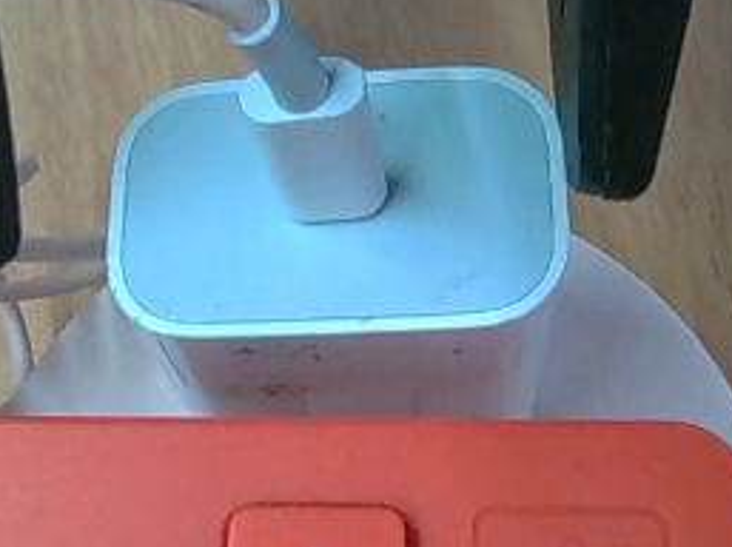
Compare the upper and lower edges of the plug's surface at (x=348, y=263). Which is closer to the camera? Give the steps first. Normal (right, down, forward): x=-0.05, y=-0.44, z=-0.90
Result: Lower
